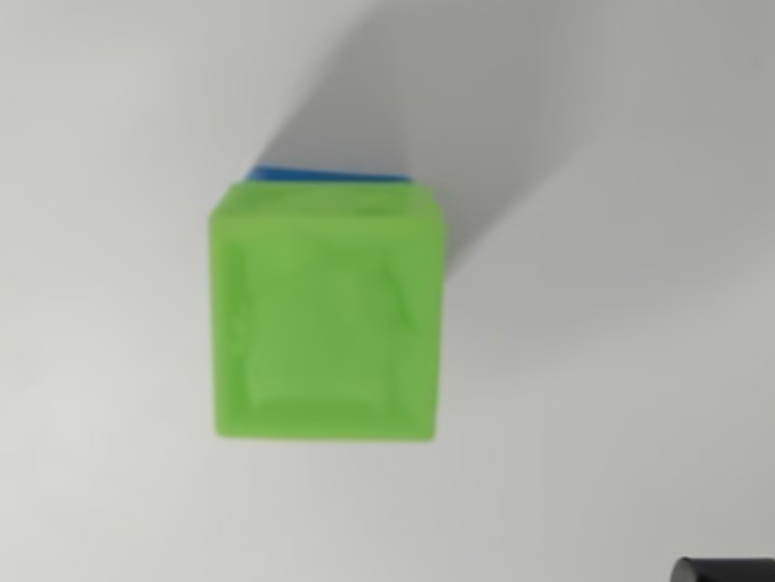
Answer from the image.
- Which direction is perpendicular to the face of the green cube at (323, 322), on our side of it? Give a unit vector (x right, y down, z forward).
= (0.08, 0.25, -0.97)
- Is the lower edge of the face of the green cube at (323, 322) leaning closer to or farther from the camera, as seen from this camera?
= Farther
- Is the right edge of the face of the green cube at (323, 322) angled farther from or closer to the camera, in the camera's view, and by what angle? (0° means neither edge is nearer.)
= 1° farther
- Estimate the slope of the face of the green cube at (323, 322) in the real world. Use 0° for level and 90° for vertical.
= 1°
